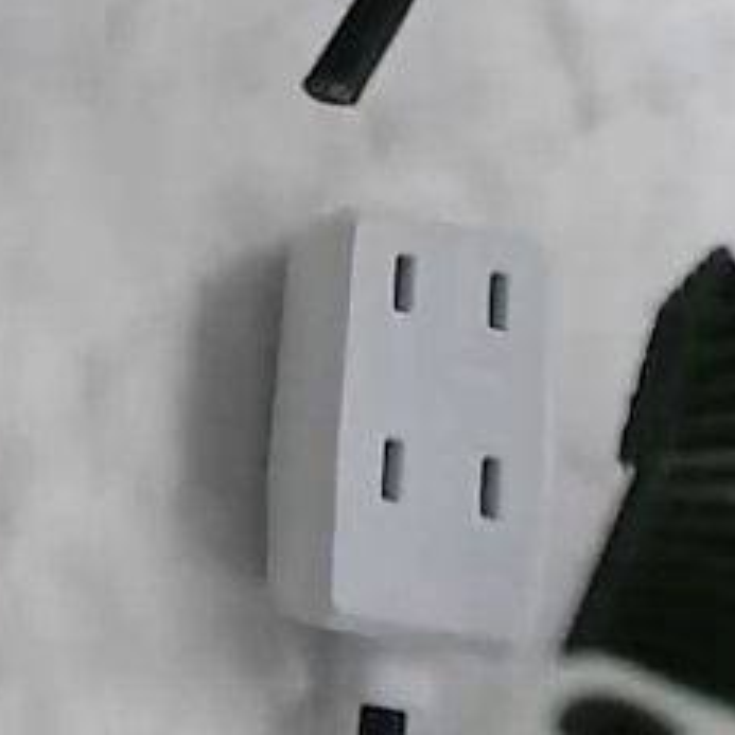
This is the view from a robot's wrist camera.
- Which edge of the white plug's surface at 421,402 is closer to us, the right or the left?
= left
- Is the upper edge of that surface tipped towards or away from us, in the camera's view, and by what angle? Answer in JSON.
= {"direction": "away", "degrees": 5}
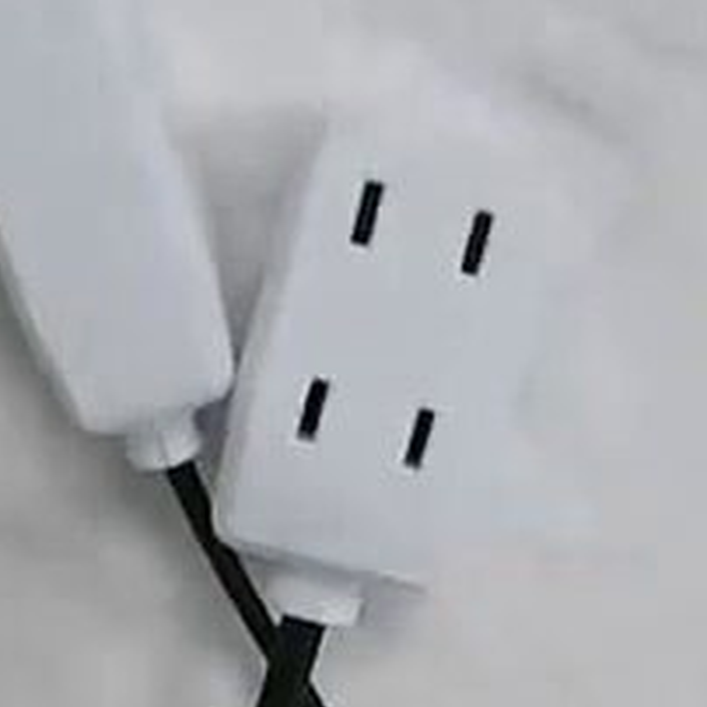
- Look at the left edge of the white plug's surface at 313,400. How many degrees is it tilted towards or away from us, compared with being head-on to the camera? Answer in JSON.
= {"direction": "towards", "degrees": 3}
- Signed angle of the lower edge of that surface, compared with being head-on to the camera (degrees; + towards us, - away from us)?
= -7
